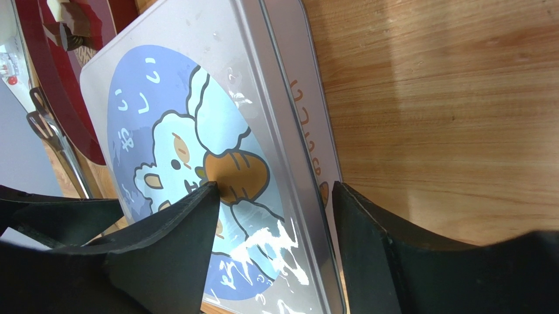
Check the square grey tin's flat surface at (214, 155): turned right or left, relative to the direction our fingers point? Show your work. Normal (right, down, forward): x=-0.57, y=0.30, z=-0.77
Fingers: x=-0.01, y=-0.77, z=0.63
Result: Left
